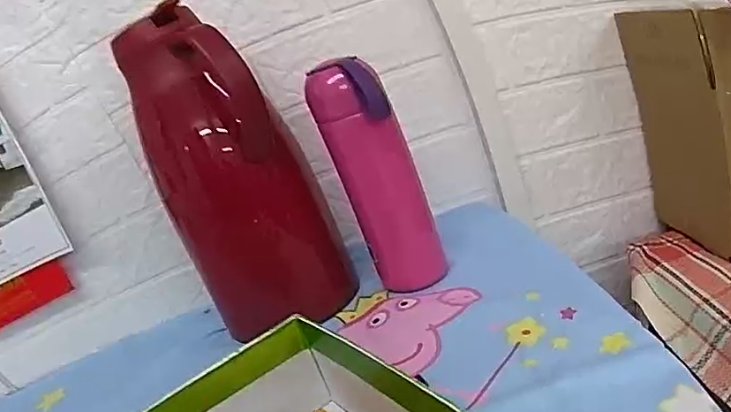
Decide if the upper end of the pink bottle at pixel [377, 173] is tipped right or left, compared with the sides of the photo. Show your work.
Ends: upper [329, 61]; lower [418, 290]
Result: left

